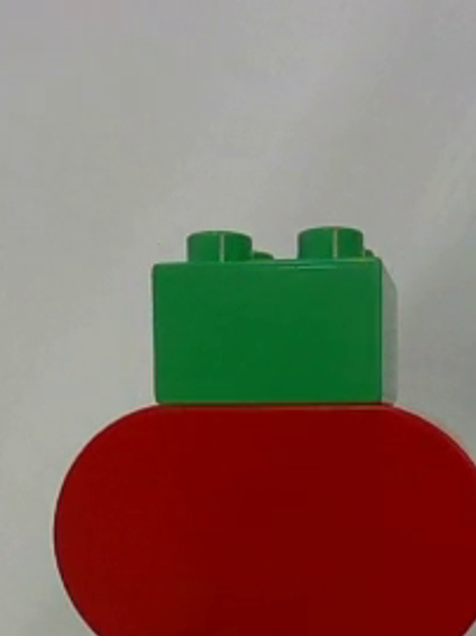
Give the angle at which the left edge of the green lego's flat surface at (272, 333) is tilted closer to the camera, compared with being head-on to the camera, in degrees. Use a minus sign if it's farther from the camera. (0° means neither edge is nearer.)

-13

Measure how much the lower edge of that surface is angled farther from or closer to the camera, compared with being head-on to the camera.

7 deg closer to the camera

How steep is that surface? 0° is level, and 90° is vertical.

12 deg

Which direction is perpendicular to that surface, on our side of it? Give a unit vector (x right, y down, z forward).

(-0.26, -0.14, -0.96)

